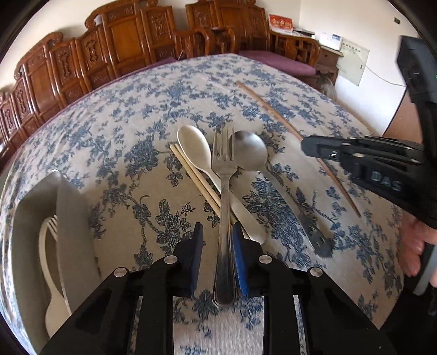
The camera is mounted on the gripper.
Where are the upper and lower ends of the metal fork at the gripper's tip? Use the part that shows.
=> column 224, row 128 and column 225, row 307
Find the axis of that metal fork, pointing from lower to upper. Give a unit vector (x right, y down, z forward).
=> [0.01, -0.79, 0.61]
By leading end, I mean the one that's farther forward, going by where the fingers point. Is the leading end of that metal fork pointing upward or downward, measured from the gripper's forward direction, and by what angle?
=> up by 40 degrees
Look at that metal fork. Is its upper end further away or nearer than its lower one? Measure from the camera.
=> further away
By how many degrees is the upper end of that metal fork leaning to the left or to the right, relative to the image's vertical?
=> 0 degrees
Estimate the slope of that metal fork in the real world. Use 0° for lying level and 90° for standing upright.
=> 1 degree
